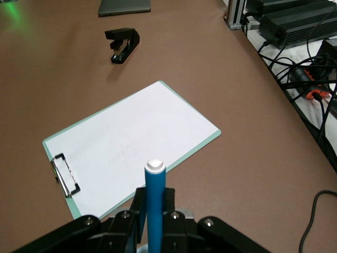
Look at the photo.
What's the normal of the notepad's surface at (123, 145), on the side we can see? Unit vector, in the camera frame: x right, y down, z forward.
x=-0.05, y=-0.63, z=-0.77
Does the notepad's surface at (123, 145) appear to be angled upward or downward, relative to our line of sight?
Up
